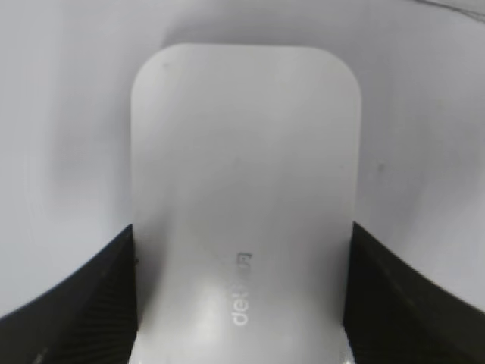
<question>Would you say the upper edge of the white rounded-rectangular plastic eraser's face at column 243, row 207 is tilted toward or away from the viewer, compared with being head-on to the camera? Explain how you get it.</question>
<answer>Normal (right, down, forward): [-0.01, 0.18, -0.98]
Result: Toward</answer>
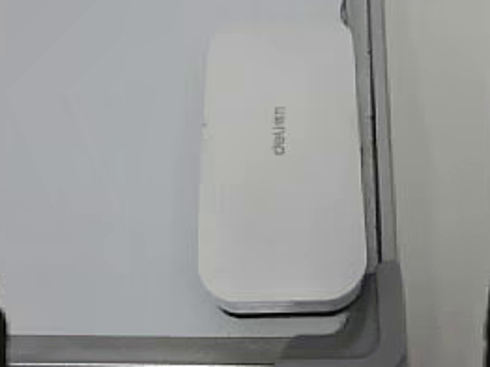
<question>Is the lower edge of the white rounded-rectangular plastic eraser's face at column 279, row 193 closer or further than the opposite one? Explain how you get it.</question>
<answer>Normal (right, down, forward): [-0.09, -0.56, -0.82]
Result: Closer</answer>
